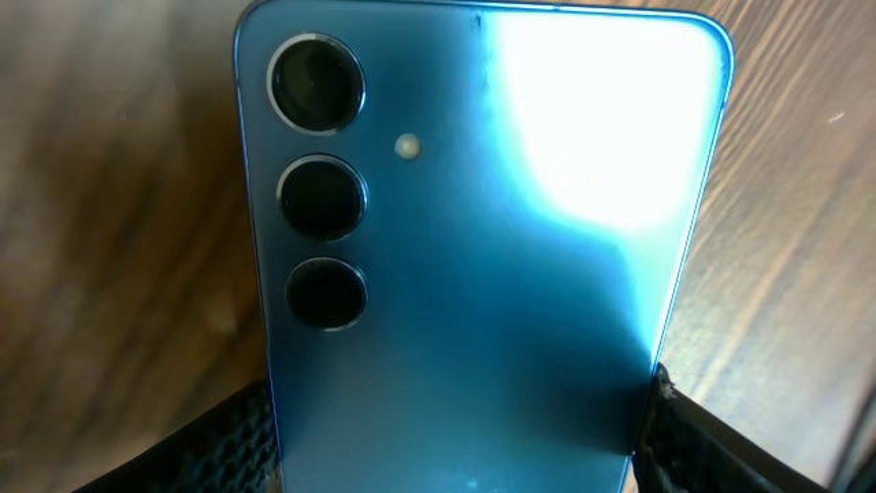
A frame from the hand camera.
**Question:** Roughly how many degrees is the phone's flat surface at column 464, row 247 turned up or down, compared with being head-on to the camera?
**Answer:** 20° down

